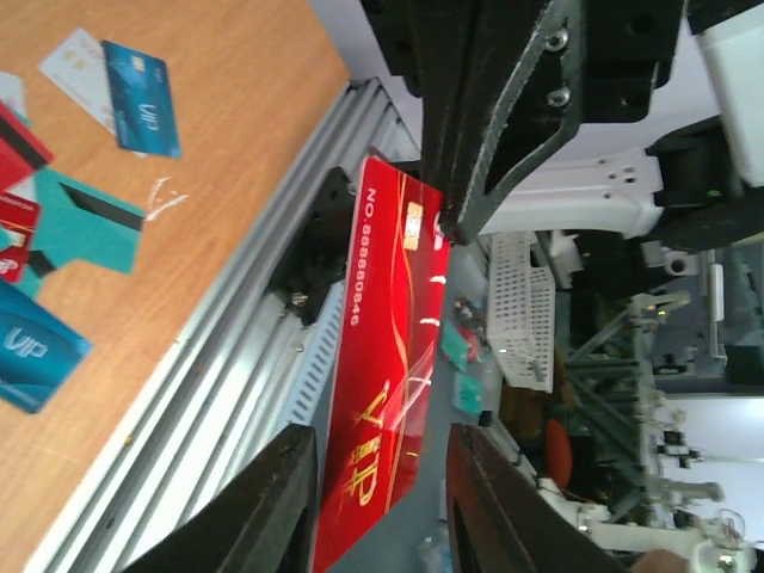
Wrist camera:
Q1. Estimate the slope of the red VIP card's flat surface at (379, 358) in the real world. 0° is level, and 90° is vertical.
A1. 17 degrees

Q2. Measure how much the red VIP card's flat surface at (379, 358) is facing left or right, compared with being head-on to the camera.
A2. right by 62 degrees

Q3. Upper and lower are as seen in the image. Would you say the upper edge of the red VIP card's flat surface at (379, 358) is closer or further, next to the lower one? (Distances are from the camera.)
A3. closer

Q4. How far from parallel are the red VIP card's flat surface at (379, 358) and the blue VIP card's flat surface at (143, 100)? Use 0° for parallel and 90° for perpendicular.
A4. 16 degrees

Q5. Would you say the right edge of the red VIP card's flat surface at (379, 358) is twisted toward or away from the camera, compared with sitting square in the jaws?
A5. away

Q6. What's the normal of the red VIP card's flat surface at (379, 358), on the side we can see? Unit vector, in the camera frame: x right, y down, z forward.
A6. (0.87, 0.13, -0.47)

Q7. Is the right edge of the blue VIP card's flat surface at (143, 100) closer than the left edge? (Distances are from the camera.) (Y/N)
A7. N

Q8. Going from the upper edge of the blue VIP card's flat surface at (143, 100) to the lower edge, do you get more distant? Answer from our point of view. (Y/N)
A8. N

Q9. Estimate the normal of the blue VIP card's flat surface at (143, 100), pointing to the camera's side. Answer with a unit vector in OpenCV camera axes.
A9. (0.83, -0.15, -0.53)

